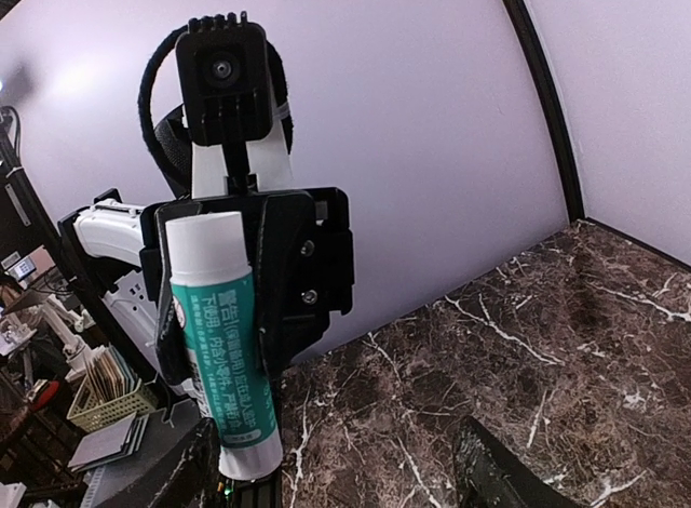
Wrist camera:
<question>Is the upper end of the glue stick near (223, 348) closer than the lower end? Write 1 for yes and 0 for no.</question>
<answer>1</answer>
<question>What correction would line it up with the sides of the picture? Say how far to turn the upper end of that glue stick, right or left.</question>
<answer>Turn it right by 14°.</answer>
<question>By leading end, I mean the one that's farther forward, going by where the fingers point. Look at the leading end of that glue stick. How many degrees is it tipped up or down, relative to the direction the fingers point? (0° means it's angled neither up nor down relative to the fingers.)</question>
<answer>Up by 75°.</answer>
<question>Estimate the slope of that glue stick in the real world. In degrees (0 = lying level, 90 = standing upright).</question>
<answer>68°.</answer>
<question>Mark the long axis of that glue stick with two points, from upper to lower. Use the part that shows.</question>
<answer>(197, 215) and (260, 477)</answer>
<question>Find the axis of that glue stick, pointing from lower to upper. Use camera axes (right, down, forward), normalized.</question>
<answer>(-0.11, -0.97, -0.20)</answer>
